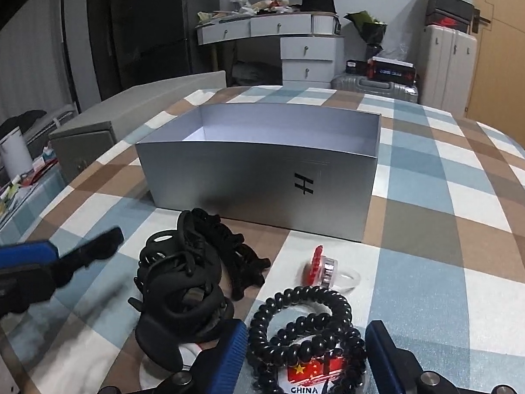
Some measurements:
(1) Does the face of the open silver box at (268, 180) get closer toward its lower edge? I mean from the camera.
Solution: No
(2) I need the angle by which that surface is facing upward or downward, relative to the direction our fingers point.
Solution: 32 degrees down
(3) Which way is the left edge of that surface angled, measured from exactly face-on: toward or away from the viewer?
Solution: Away
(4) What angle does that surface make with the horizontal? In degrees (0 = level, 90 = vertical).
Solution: 89 degrees
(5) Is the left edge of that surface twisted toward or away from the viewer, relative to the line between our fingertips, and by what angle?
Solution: 14 degrees away
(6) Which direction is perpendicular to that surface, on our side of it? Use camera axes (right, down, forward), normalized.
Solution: (-0.37, 0.55, -0.75)
